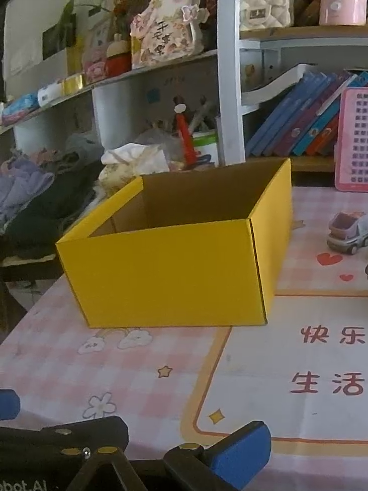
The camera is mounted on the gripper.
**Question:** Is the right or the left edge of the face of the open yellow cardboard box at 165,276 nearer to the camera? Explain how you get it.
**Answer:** Normal (right, down, forward): x=-0.35, y=0.48, z=-0.81
Result: Right.

